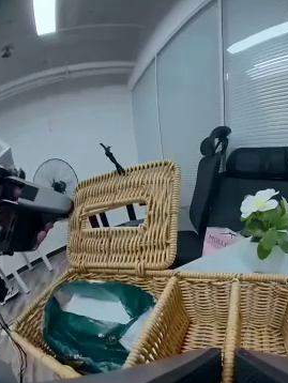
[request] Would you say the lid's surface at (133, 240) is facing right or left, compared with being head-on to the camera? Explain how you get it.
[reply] Normal (right, down, forward): (-0.49, -0.34, -0.80)
Result: Left.
